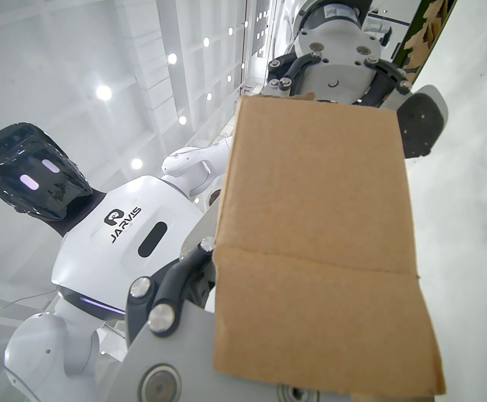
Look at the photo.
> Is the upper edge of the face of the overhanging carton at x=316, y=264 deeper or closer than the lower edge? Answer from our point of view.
deeper
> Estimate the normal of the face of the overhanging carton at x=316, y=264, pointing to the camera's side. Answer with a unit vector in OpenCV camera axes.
[0.00, -0.45, -0.89]
